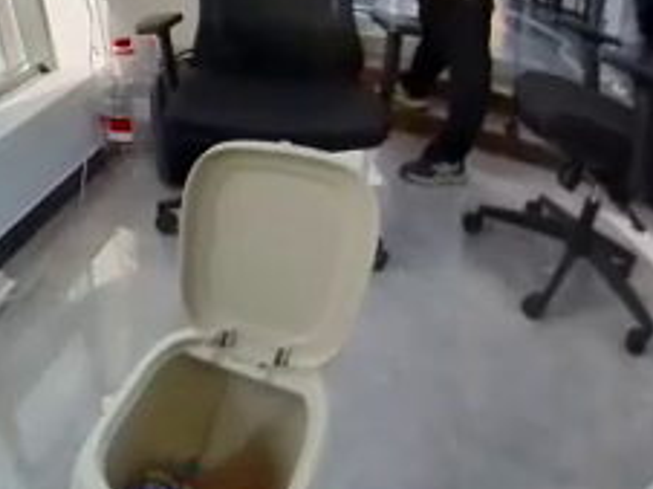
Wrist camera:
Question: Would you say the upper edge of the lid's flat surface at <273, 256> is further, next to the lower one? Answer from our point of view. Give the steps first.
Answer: Normal (right, down, forward): x=-0.08, y=0.46, z=-0.89
Result: No

